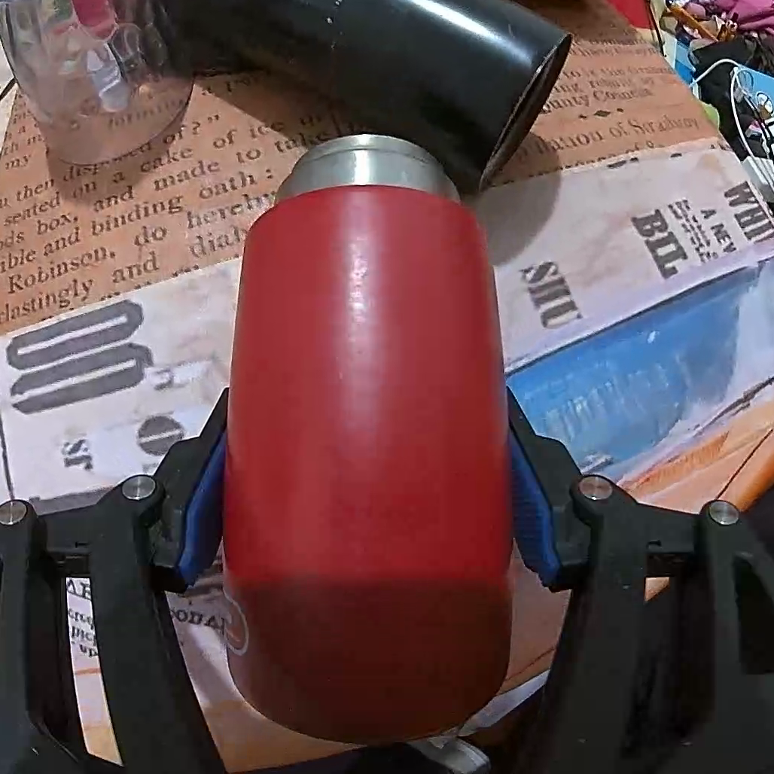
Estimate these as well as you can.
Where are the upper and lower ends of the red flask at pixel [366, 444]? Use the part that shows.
[359, 135] and [374, 742]
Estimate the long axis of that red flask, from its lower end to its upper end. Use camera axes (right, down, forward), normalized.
[-0.04, -0.98, 0.21]
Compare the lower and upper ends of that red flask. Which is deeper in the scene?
The upper end.
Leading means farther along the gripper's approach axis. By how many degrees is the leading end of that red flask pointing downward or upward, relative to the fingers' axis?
49° upward.
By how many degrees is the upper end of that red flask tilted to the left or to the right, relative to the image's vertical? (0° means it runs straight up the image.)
1° to the left.
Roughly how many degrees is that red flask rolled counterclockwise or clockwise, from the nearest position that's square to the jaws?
2° counterclockwise.
